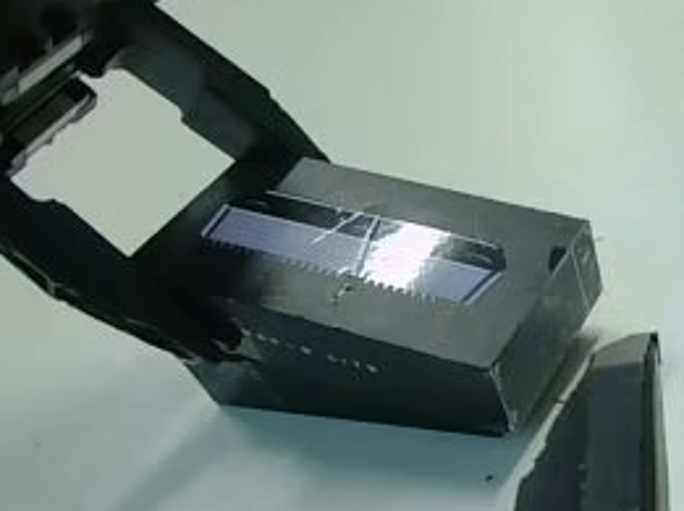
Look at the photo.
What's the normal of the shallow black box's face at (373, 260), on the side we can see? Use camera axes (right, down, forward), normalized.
x=-0.38, y=-0.66, z=-0.65
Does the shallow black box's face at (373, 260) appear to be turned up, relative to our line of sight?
Yep.
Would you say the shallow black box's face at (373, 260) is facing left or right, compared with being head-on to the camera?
Left.
